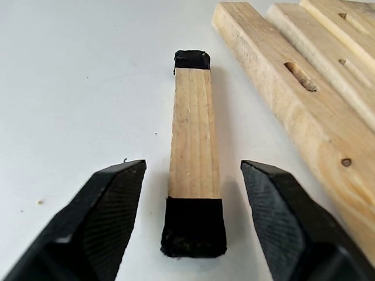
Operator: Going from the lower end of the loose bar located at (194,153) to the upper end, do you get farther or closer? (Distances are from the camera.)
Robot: farther
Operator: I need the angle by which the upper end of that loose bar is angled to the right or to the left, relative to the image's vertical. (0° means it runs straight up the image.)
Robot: 1° to the left
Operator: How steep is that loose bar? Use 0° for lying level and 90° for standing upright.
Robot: 1°
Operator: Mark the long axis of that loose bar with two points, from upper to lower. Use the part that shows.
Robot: (192,50) and (196,257)
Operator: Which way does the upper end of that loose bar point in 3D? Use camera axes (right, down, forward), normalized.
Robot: [0.00, -0.83, 0.55]
